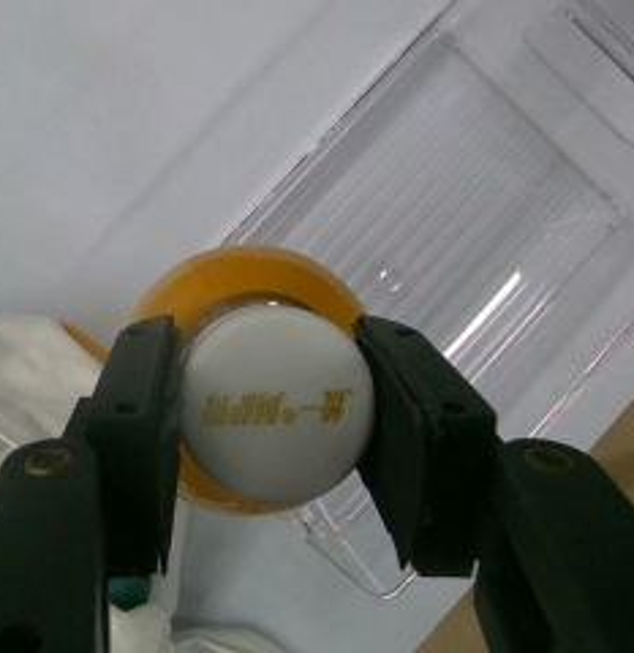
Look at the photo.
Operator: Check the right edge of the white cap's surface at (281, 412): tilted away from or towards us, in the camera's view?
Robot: away
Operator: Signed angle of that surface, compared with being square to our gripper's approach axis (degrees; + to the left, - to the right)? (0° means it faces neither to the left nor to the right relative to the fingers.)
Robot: -1
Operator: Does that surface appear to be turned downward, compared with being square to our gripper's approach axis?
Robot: no
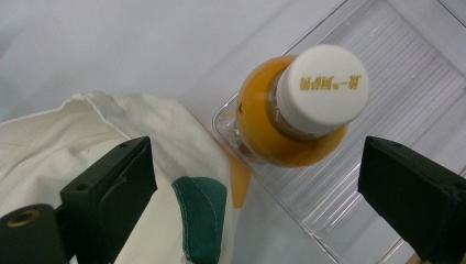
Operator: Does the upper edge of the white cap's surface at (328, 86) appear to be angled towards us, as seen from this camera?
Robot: no
